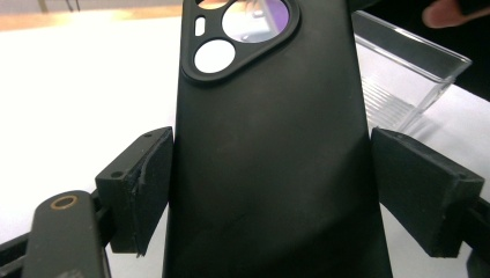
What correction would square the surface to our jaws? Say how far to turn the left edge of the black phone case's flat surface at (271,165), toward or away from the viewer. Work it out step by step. Normal (right, down, forward): [-0.07, -0.31, -0.95]
Line between the fingertips: [1.00, 0.01, 0.00]
Result: Turn it toward the viewer by 4 degrees
